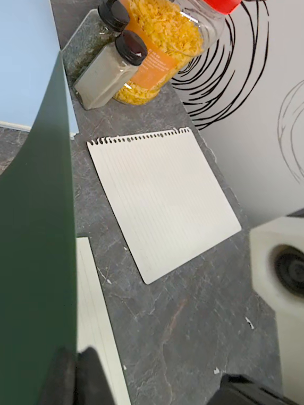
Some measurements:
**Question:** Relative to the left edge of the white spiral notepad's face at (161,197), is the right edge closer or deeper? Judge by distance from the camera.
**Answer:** Deeper.

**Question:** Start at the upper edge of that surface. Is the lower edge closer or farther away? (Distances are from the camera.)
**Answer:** Closer.

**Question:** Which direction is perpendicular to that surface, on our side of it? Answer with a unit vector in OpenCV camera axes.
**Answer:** x=0.68, y=-0.39, z=-0.62

